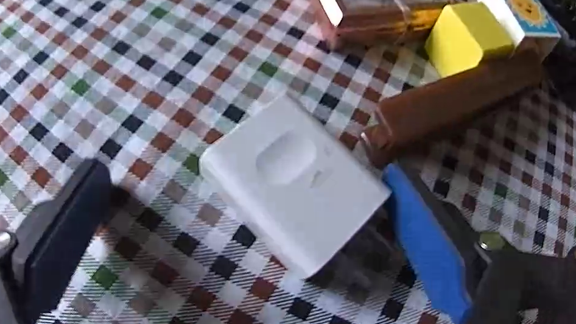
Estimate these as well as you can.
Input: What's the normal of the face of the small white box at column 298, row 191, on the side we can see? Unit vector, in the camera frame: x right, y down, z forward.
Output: [0.14, -0.30, -0.94]
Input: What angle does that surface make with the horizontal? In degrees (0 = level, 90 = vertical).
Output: 5°.
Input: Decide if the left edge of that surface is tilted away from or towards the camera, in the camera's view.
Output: Towards.
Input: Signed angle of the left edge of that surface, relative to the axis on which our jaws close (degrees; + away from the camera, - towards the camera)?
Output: -1
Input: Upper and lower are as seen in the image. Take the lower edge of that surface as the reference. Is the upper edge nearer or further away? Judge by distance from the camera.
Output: Further away.
